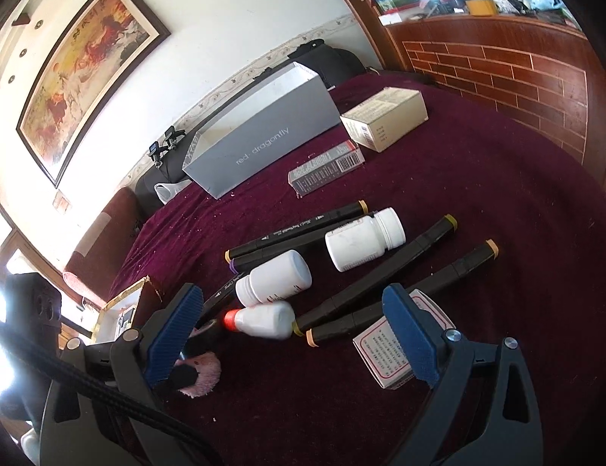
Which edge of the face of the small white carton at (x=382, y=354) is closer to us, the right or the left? right
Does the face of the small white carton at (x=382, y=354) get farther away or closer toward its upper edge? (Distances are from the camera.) farther away
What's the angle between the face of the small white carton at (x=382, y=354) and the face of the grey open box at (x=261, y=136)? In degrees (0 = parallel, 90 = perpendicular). 80°
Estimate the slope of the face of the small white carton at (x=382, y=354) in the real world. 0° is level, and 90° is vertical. 1°
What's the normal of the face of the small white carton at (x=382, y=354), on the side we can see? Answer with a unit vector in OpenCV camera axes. (-0.51, -0.59, -0.62)
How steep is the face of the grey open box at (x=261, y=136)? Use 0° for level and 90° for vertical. 80°
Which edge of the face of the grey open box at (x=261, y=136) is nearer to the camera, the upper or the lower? upper
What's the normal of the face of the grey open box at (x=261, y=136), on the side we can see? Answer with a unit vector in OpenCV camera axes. (0.23, 0.75, -0.62)
